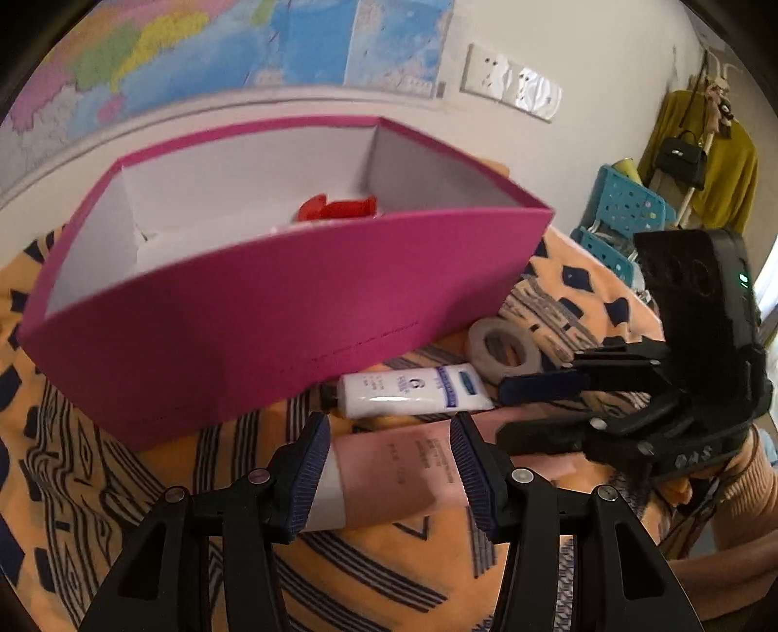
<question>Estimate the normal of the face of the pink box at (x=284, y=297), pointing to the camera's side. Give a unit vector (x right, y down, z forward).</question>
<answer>x=0.51, y=0.68, z=-0.53</answer>
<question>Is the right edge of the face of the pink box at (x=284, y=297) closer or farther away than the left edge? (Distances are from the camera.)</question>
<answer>Farther away</answer>
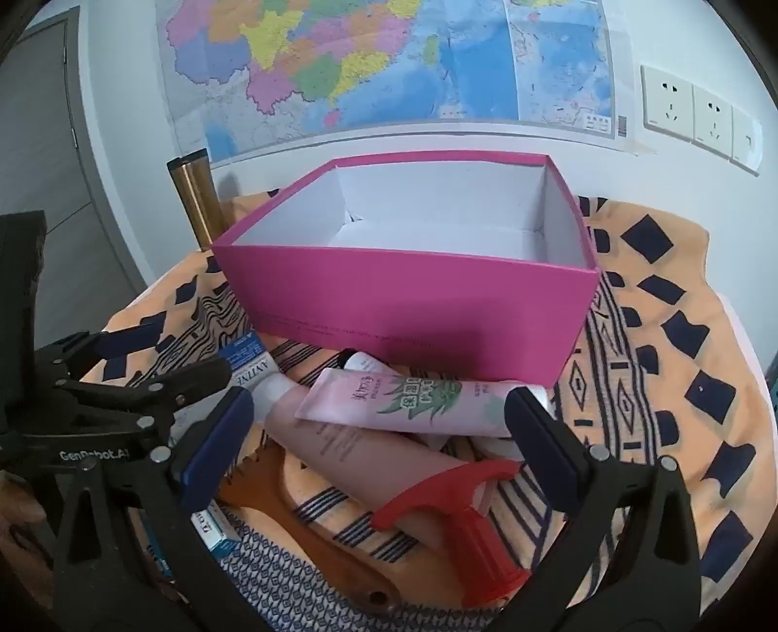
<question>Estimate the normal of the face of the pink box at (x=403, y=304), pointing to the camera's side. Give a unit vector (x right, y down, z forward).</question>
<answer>x=-0.35, y=0.68, z=-0.65</answer>
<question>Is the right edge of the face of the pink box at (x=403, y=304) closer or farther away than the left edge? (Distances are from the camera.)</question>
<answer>Closer</answer>
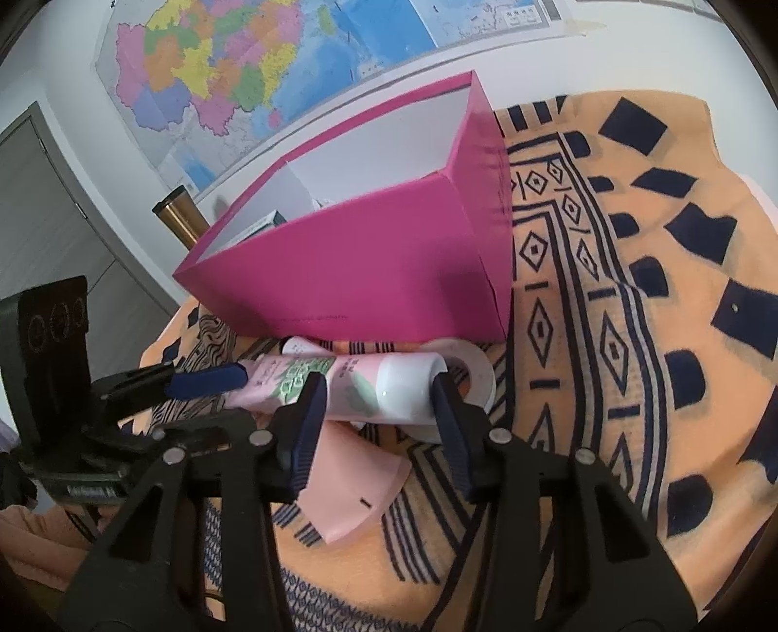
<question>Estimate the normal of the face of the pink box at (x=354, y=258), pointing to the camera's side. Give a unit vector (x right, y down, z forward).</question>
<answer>x=-0.29, y=0.81, z=-0.51</answer>
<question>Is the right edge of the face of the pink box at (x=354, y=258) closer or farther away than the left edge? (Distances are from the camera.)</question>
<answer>Closer</answer>
